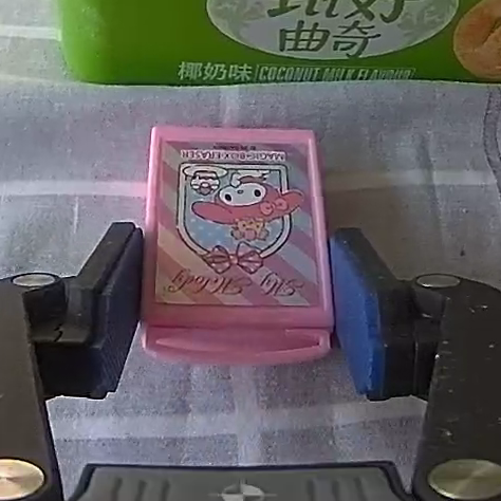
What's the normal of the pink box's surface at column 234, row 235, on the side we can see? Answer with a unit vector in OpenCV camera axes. x=0.03, y=-0.51, z=-0.86
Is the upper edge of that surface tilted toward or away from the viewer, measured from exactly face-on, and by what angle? away from the viewer by 32 degrees
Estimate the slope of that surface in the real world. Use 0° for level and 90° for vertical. 5 degrees
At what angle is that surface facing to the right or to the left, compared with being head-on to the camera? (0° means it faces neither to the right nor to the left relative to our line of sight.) to the right by 1 degree
